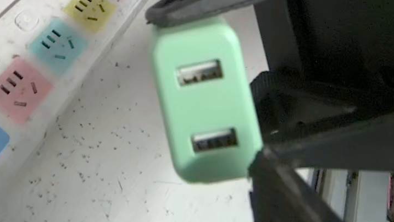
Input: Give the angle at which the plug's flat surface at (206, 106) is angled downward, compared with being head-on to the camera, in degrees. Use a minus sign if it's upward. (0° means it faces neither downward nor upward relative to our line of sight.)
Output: 19
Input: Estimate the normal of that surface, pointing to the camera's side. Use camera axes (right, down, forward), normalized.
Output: [0.02, 0.34, -0.94]
